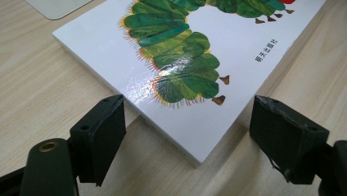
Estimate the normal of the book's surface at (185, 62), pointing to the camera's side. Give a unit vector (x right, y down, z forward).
x=0.04, y=-0.47, z=-0.88

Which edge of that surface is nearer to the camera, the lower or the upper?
lower

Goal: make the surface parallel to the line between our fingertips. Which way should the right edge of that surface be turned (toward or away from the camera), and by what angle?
turn it toward the camera by 2°

